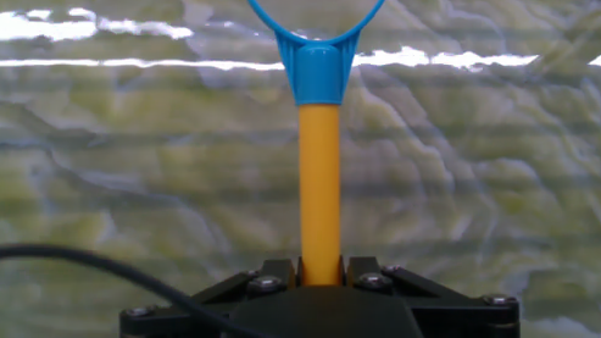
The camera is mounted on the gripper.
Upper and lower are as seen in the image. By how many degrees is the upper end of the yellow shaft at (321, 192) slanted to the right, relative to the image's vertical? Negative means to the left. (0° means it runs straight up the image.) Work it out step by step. Ends: upper (318, 105); lower (324, 285)
Result: -2
